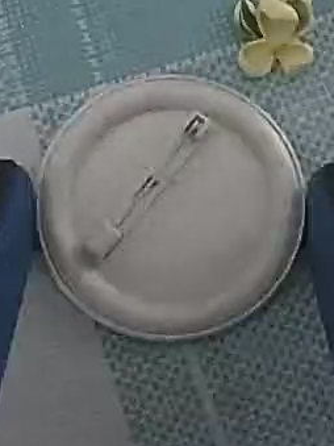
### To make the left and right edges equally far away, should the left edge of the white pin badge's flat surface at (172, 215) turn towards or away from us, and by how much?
turn it 1 degree away from us

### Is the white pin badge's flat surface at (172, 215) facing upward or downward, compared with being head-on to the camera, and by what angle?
6 degrees upward

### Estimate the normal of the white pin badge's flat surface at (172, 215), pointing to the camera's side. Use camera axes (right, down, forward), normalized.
(0.01, -0.09, -1.00)

